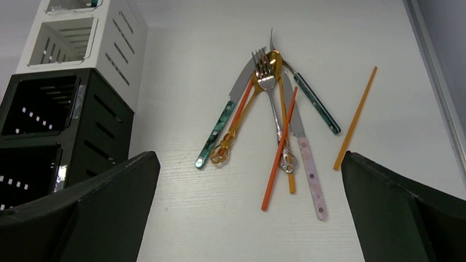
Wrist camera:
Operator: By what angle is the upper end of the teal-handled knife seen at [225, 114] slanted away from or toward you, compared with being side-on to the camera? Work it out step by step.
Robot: Ends: upper [253, 60]; lower [197, 168]
Axis, lower to upper (right, down, forward): [0.41, -0.84, 0.35]
Result: 23 deg away from me
